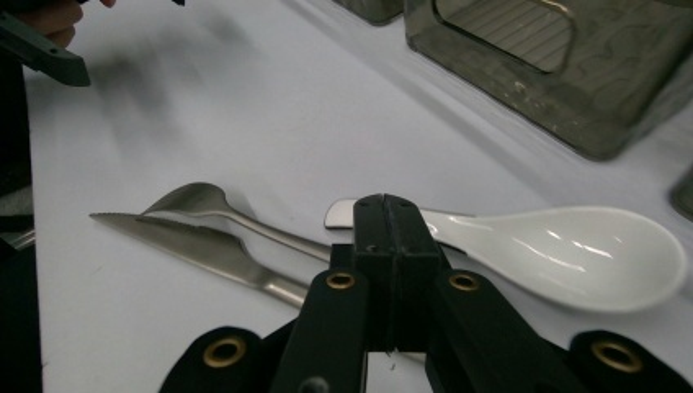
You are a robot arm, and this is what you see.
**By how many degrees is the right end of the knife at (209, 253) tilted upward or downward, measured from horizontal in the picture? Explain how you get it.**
Ends: right (306, 293); left (95, 207)
Result: 22° down

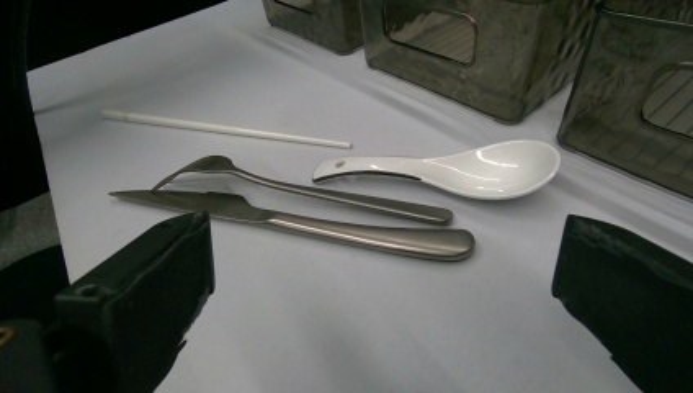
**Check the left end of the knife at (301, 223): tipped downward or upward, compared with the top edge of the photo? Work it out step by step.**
Ends: left (111, 187); right (472, 255)
Result: up

